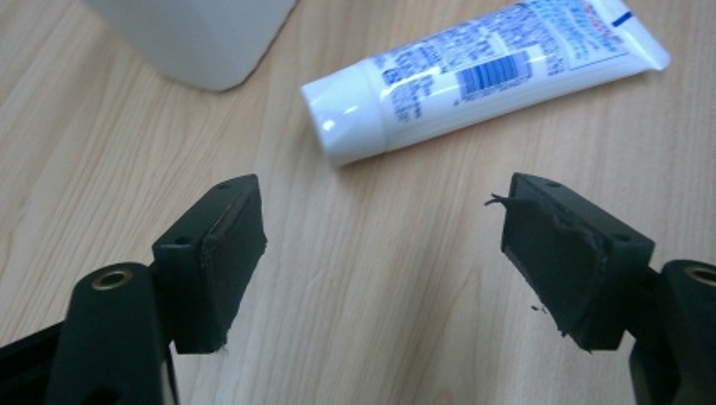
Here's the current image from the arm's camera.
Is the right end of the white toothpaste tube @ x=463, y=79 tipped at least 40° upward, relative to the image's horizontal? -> no
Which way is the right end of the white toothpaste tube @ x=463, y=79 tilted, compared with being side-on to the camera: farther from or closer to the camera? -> farther
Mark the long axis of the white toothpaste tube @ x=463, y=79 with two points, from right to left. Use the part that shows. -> x=665, y=15 and x=314, y=127
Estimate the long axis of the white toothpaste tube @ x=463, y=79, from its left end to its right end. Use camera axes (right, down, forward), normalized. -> (0.94, -0.32, 0.09)
